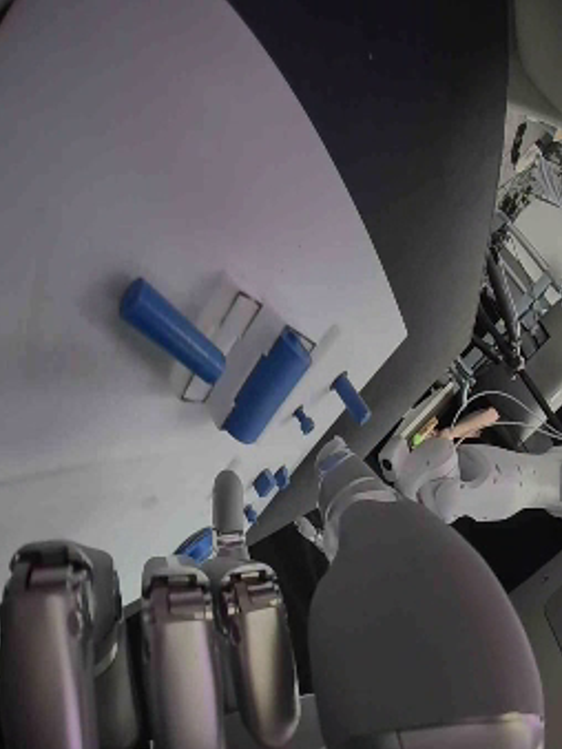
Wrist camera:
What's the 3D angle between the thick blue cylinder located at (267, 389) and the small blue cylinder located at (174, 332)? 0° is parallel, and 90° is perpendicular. 76 degrees
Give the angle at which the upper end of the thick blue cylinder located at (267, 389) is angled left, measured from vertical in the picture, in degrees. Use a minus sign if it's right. -35
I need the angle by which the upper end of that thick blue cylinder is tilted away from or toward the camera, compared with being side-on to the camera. 20 degrees toward
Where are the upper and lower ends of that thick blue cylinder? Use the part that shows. (302, 341) and (235, 438)
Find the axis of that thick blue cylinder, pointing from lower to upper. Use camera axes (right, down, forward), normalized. x=0.64, y=-0.72, z=-0.27
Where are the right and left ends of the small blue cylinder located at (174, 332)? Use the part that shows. (223, 371) and (124, 294)
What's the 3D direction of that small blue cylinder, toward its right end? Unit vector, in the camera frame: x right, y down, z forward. x=0.42, y=0.40, z=0.82
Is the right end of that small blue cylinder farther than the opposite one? yes
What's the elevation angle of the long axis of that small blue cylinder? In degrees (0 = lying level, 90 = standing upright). 8 degrees
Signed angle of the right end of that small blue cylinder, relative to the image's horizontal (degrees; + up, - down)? -38
